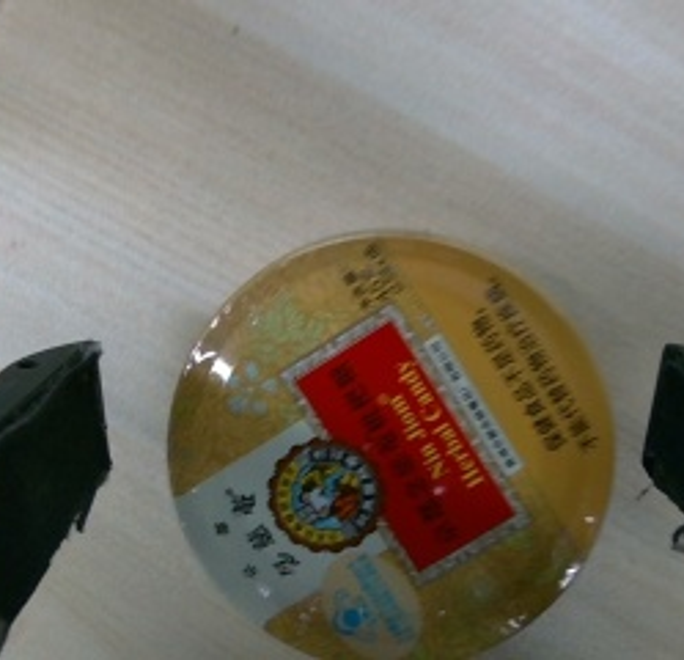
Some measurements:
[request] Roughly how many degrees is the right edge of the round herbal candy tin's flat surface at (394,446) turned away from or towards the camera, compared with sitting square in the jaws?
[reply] 3 deg towards.
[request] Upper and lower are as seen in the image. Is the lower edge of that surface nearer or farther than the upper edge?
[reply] Farther.
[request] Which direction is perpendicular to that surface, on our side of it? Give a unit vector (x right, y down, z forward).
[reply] (-0.01, 0.07, -1.00)
